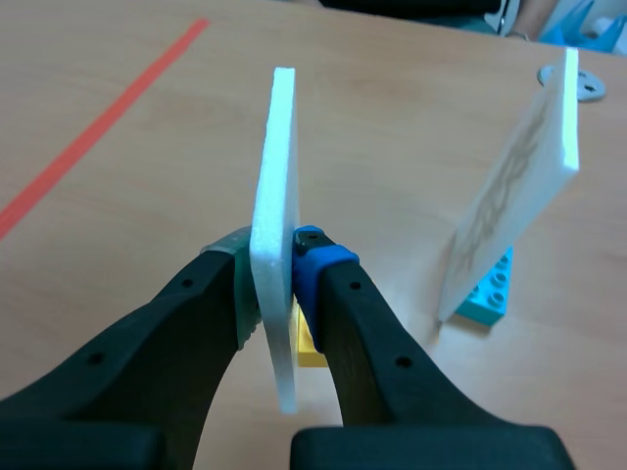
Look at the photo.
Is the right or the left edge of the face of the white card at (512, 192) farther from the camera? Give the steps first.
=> Normal (right, down, forward): (-0.93, -0.33, 0.18)
Result: Left.
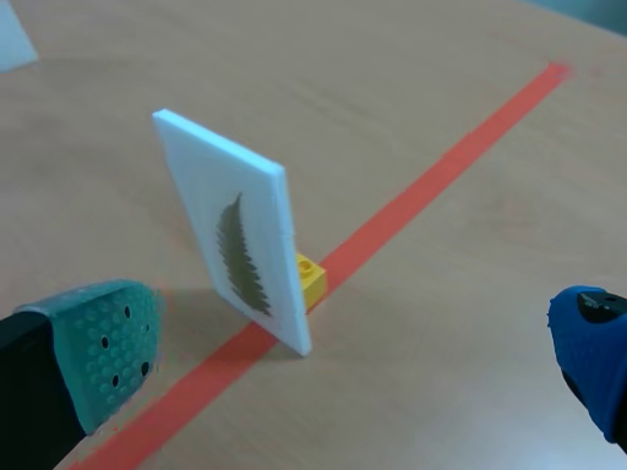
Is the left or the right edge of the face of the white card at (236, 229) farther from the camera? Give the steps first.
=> Normal (right, down, forward): (-0.65, 0.55, -0.52)
Result: Left.
